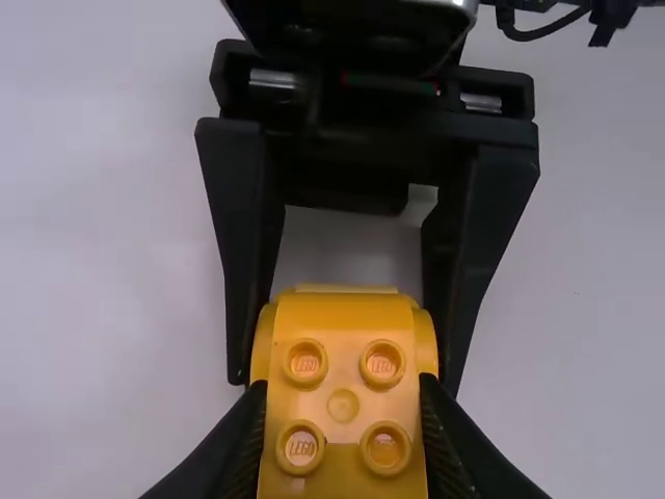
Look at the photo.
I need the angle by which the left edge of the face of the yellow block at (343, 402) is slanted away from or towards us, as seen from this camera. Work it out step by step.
Normal (right, down, forward): [0.00, -0.50, -0.87]
Result: Towards us by 1°
